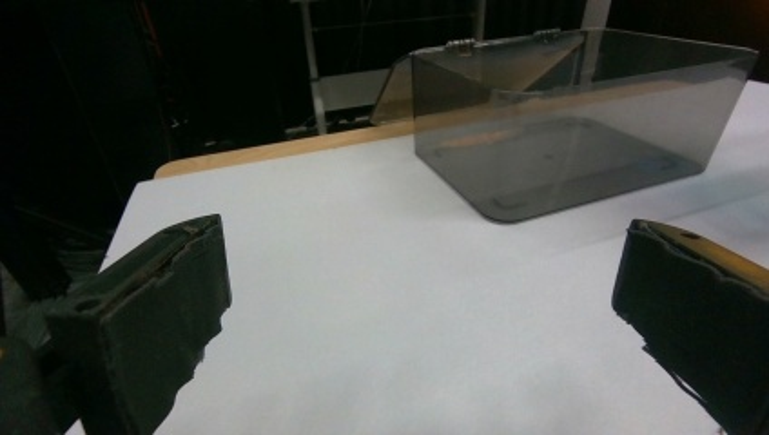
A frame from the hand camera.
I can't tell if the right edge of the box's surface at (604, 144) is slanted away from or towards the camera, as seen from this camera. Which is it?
Away.

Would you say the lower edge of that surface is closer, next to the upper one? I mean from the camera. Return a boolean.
False

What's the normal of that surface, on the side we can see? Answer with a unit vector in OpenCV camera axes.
[0.32, 0.52, -0.79]

